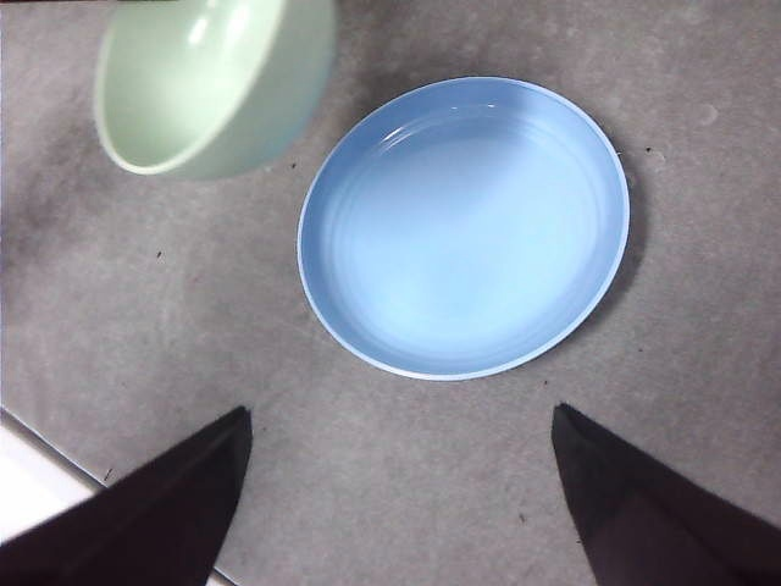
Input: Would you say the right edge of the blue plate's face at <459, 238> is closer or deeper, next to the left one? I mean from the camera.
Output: Closer
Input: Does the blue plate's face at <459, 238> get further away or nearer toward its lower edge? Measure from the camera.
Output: Nearer
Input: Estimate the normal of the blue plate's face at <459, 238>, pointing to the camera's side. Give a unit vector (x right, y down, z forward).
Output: x=-0.28, y=-0.33, z=-0.90
